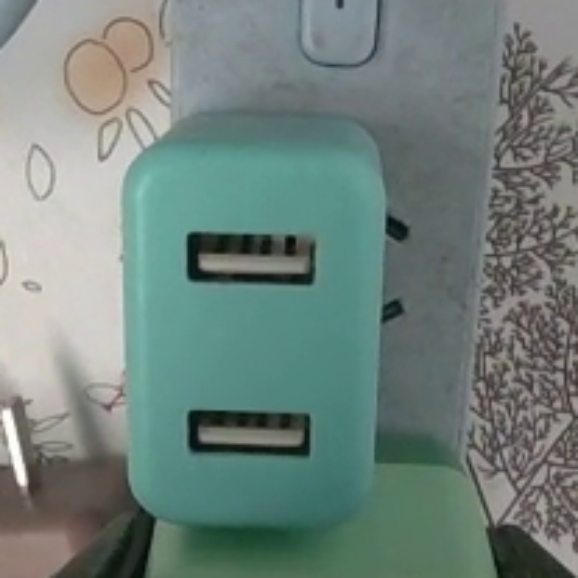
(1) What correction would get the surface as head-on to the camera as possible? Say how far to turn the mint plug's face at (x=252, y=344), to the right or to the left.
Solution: Turn it to the right by 4 degrees
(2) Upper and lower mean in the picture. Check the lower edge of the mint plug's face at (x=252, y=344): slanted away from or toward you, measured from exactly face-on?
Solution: Away from me
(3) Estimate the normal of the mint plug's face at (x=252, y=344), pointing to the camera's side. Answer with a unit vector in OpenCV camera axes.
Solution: x=-0.03, y=0.22, z=-0.98
